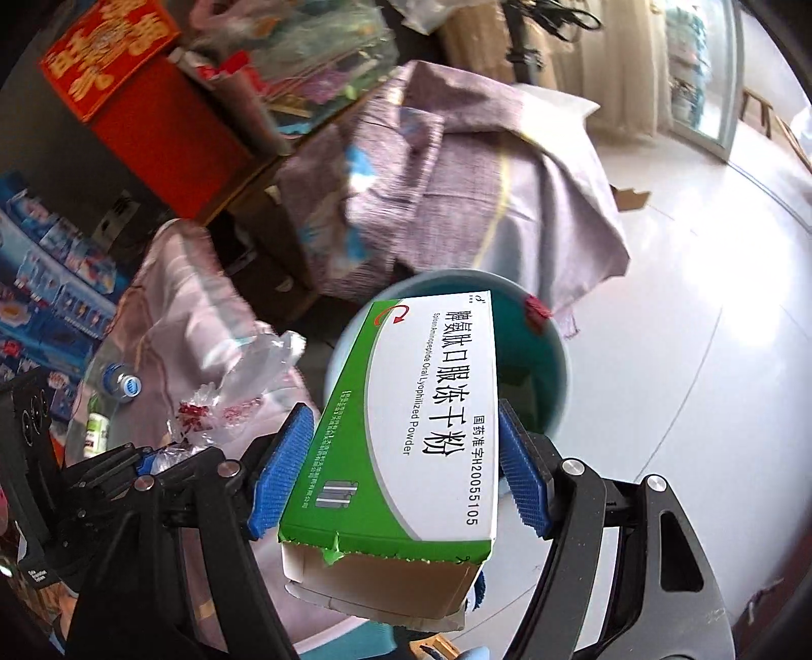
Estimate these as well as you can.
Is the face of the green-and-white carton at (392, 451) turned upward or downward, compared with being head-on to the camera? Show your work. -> Normal (right, down, forward): [-0.17, -0.79, -0.59]
Result: upward
